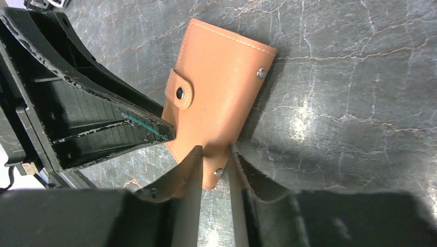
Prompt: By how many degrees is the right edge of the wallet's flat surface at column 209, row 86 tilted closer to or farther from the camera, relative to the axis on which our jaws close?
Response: 43 degrees closer to the camera

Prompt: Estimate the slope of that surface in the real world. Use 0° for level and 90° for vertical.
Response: 4 degrees

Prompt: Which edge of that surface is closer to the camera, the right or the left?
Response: the right edge

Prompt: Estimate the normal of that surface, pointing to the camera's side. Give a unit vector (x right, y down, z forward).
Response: [-0.69, 0.07, -0.72]

